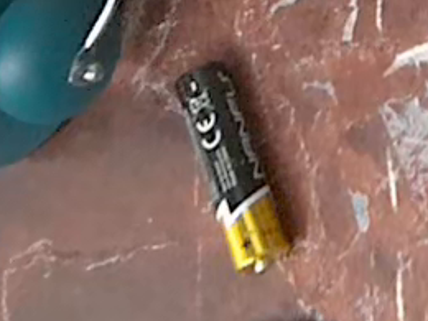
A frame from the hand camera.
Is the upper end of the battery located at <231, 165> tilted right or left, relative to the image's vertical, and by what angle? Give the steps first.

Ends: upper <198, 67>; lower <265, 267>
Result: left by 18 degrees

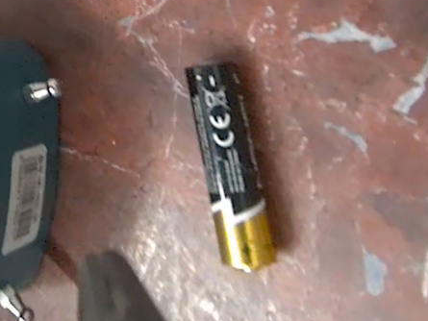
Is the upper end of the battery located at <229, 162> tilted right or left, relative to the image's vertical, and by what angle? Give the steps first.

Ends: upper <209, 63>; lower <251, 271>
Result: left by 11 degrees

